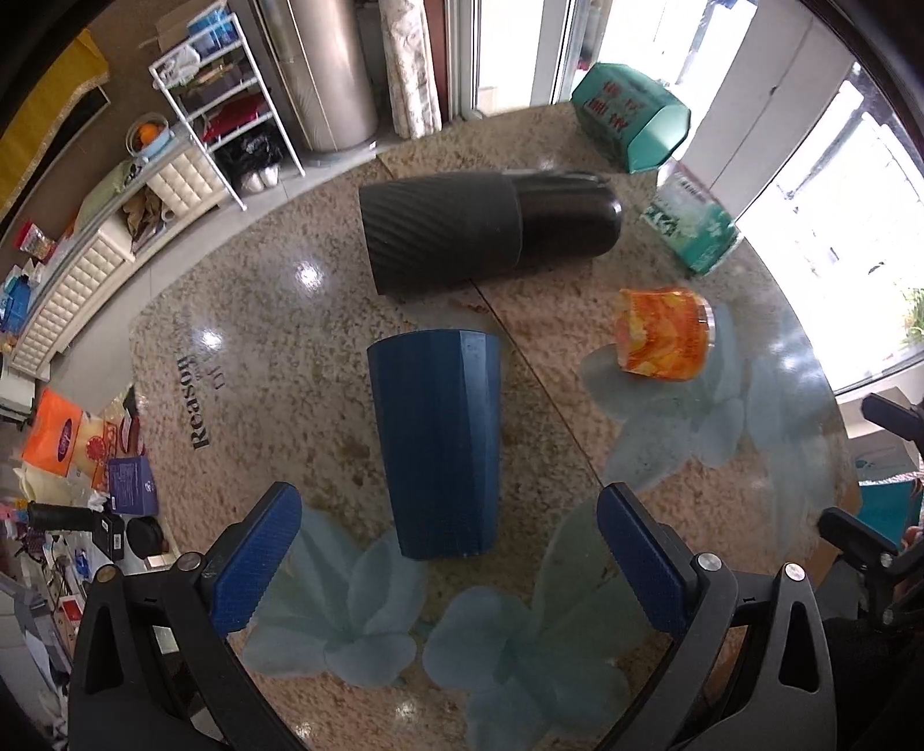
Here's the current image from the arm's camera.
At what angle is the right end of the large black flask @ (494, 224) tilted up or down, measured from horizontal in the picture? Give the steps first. Ends: right (623, 215); left (366, 247)
Result: 7° up
